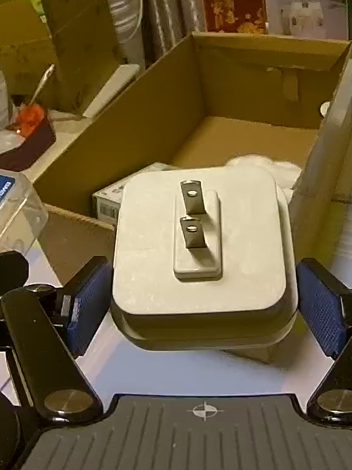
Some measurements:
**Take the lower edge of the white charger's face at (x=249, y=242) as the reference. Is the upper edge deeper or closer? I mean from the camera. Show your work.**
Normal (right, down, forward): (-0.17, -0.52, -0.84)
Result: deeper

